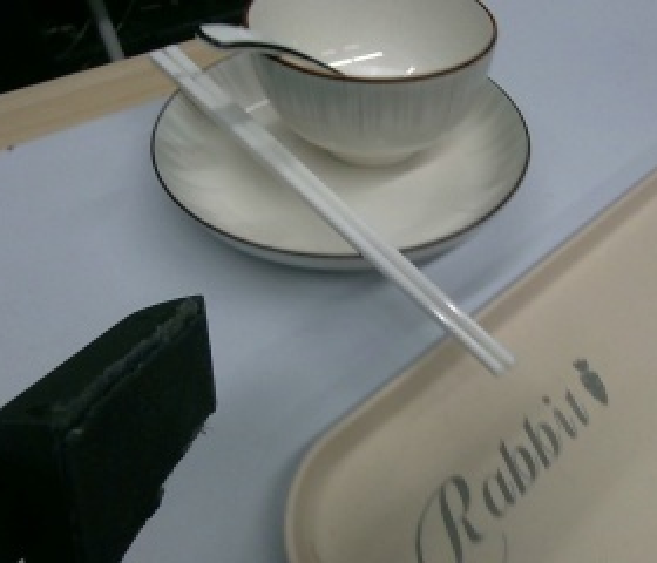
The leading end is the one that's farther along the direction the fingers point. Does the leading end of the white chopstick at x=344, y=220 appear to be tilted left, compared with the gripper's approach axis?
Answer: Yes.
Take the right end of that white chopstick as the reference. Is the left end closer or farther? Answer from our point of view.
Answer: Farther.
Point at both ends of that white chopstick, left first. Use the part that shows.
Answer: x=155, y=48 and x=507, y=367
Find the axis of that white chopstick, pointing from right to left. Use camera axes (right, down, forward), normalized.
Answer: (-0.60, -0.61, 0.51)
